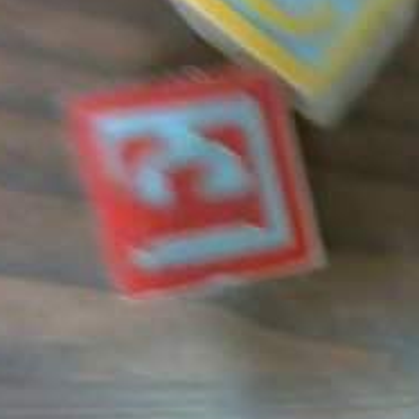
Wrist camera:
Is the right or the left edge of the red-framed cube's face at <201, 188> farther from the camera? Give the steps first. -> Normal (right, down, forward): [-0.19, -0.06, -0.98]
Result: Left
